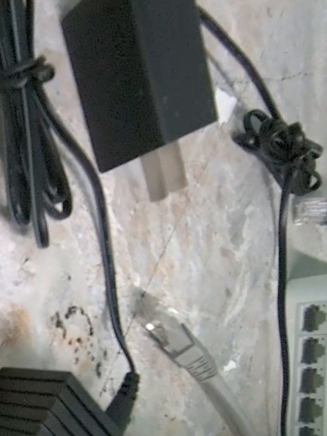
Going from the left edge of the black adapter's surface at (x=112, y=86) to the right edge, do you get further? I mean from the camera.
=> No.
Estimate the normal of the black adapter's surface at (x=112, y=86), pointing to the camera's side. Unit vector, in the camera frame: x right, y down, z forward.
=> [-0.44, 0.25, -0.86]
